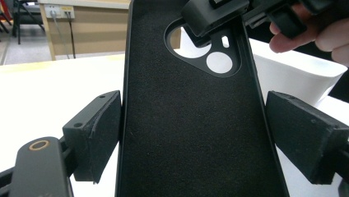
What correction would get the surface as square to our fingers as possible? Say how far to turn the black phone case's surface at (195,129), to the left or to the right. turn it left by 1 degree
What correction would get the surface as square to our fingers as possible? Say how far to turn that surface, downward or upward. turn it down by 44 degrees
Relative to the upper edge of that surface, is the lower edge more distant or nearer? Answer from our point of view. nearer
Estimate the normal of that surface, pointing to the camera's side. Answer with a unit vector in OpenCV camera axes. x=0.01, y=-0.44, z=-0.90
